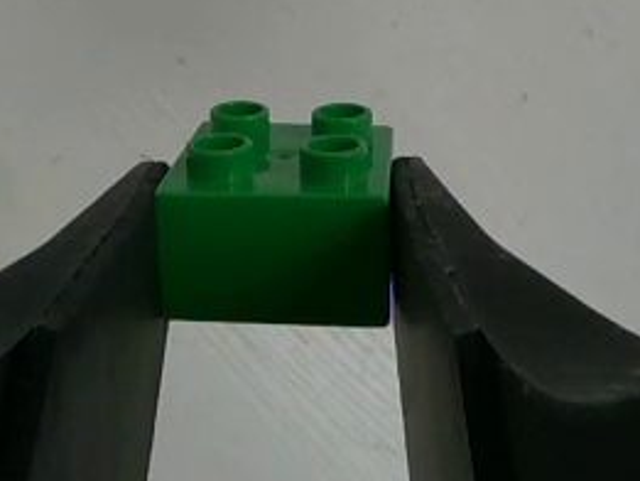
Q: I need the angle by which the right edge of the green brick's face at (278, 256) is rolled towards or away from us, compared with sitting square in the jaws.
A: 2 deg towards
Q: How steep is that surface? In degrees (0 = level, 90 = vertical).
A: 37 deg
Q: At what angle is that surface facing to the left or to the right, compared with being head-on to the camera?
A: 5 deg left
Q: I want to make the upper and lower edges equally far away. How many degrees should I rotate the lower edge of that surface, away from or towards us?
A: turn it 28 deg towards us
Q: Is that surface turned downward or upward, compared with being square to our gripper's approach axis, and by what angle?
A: 34 deg up
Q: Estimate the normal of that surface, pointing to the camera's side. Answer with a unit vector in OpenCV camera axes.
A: (-0.03, 0.46, -0.89)
